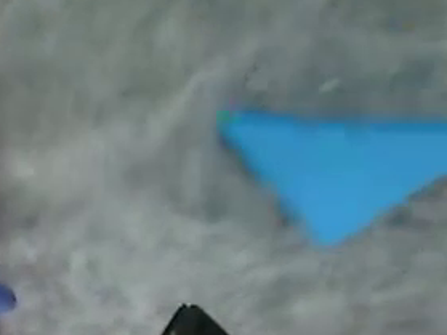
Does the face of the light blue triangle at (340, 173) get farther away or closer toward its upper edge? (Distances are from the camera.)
closer

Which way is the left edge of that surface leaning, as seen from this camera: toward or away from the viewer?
toward the viewer

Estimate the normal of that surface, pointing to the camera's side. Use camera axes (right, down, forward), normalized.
[0.25, 0.37, -0.89]

